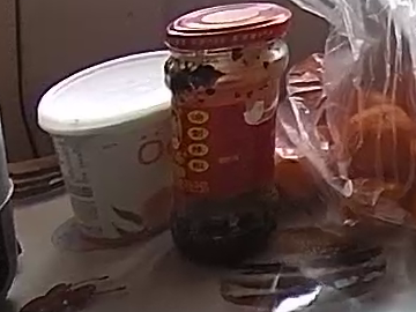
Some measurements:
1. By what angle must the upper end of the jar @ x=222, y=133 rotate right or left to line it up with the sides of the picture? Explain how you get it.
Ends: upper x=230, y=4; lower x=225, y=263
Result: turn it left by 1°
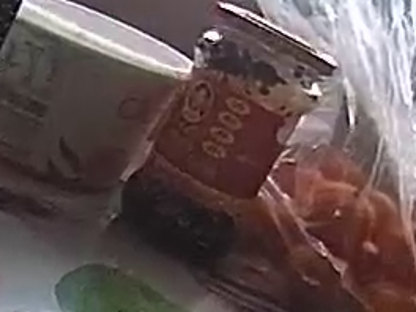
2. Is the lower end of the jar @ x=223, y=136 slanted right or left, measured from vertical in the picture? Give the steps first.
Ends: lower x=165, y=247; upper x=279, y=26
Result: left
